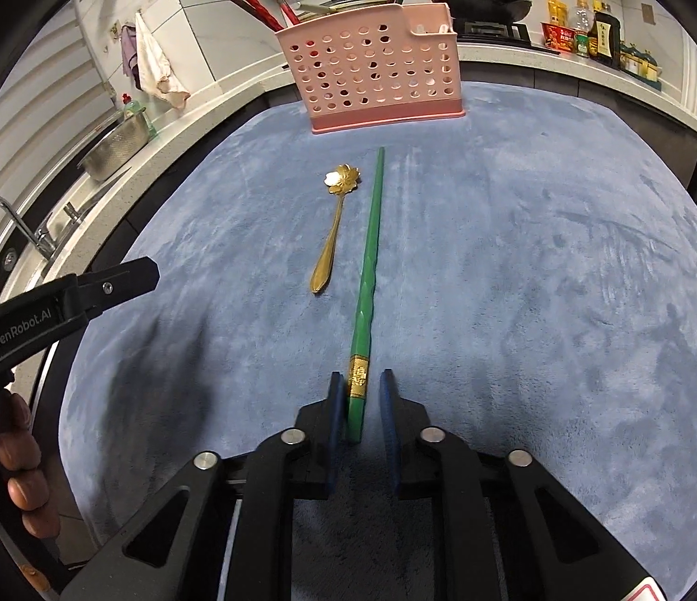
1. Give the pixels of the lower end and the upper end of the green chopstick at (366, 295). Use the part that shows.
(351, 443) and (381, 147)
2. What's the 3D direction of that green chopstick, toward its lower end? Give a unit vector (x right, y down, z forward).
(-0.12, 0.83, -0.54)
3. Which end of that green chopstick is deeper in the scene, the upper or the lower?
the upper end
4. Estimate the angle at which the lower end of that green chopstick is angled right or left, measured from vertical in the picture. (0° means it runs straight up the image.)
left by 6°
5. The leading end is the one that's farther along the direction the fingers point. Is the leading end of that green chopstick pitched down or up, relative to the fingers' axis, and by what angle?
up by 44°
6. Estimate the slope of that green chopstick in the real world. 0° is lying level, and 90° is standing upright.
0°
